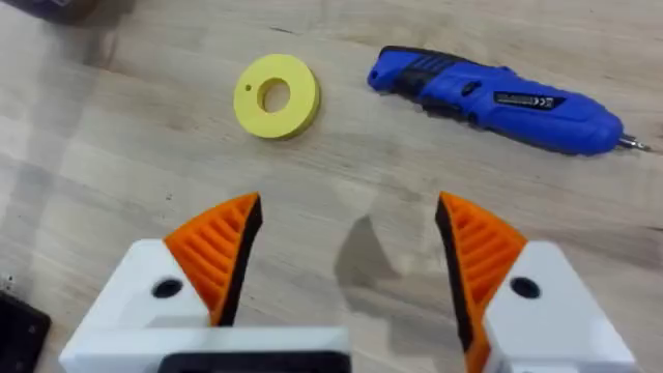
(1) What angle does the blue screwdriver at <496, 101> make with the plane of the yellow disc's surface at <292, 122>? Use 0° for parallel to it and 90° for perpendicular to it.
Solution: 2 degrees
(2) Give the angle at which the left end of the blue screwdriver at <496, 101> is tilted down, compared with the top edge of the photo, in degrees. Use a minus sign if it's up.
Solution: -18
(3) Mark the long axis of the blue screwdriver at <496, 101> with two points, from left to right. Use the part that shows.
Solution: <373, 61> and <649, 150>
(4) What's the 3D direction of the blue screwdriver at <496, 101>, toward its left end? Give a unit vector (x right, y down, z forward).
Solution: x=-0.86, y=-0.39, z=0.32
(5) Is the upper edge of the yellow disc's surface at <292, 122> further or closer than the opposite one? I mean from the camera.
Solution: further
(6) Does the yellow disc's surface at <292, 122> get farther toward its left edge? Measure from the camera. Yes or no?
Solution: yes
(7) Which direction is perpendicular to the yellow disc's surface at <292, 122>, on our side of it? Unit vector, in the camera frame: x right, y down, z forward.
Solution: x=-0.26, y=-0.12, z=-0.96
